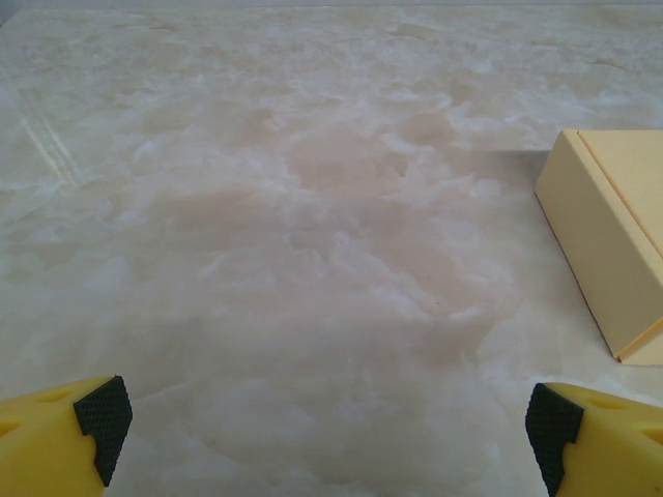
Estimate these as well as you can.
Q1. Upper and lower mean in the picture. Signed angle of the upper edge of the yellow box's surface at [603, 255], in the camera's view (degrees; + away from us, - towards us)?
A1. -4

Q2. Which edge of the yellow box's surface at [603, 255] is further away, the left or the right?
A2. the left edge

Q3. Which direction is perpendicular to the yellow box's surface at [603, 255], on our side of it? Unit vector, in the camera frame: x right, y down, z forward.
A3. (-1.00, 0.04, 0.02)

